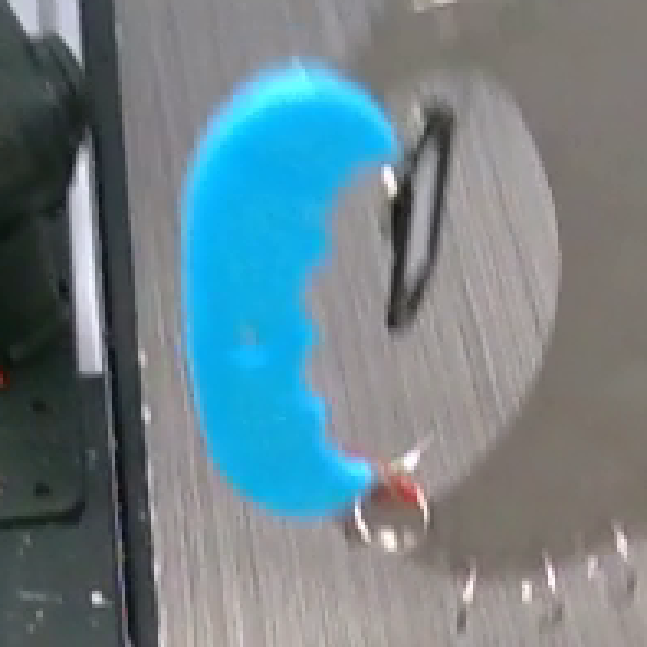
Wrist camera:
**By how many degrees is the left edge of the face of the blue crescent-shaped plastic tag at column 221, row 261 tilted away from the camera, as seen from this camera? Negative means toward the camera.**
-3

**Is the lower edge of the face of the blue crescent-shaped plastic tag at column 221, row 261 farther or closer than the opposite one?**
farther

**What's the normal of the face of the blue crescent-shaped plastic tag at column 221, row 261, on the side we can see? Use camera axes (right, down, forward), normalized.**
(0.08, 0.69, -0.72)

